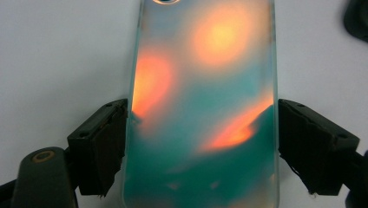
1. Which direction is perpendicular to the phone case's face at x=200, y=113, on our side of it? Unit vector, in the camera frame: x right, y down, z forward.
x=-0.01, y=-0.17, z=-0.99
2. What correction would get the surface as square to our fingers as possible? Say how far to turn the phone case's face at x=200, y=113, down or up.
Turn it down by 28 degrees.
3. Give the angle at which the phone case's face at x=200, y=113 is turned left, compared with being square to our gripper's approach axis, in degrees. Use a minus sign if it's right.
1
